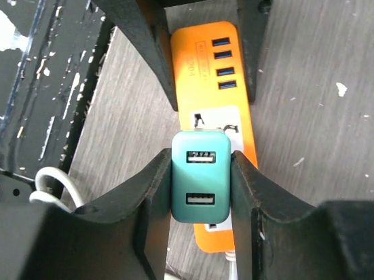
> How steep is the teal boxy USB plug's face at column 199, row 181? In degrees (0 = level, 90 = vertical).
7 degrees
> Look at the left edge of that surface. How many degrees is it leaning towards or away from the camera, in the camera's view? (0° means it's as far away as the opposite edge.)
0 degrees
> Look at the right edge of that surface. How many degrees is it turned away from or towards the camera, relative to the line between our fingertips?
1 degree away
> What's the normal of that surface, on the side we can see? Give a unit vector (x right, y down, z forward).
x=-0.05, y=0.03, z=-1.00
